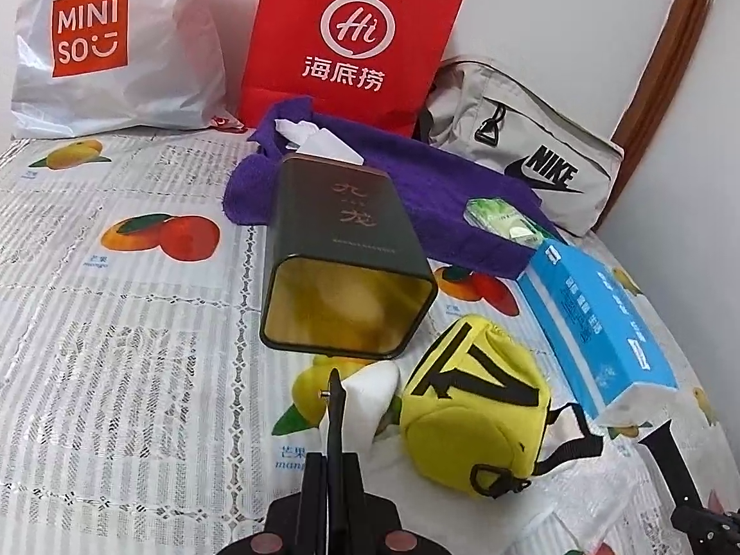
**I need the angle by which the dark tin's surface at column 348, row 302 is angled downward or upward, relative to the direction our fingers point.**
downward by 37 deg

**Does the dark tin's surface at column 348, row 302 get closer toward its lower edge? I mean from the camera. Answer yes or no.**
no

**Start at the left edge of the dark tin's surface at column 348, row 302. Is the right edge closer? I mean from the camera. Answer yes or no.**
no

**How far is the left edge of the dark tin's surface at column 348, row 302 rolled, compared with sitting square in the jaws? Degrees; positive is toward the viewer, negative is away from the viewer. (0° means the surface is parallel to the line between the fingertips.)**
4

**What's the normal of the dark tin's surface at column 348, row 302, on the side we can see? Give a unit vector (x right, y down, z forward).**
x=0.15, y=0.64, z=-0.76

